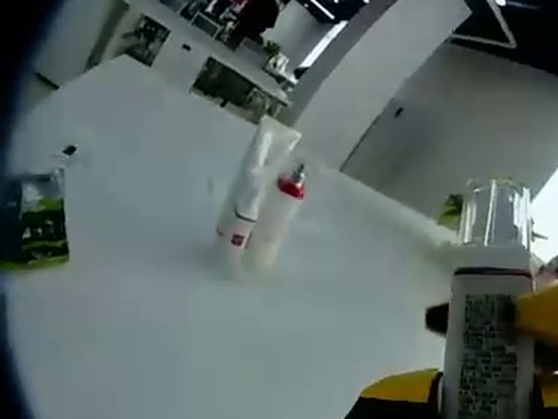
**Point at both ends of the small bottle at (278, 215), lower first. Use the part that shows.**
(254, 267) and (305, 165)

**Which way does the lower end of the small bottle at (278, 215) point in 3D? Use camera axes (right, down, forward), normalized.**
[-0.45, 0.83, 0.32]

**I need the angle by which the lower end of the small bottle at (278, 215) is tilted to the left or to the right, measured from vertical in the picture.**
to the left by 26 degrees

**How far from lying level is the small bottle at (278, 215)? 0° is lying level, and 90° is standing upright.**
87 degrees

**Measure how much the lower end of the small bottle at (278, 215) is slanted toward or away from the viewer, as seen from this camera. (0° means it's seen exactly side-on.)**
away from the viewer by 21 degrees

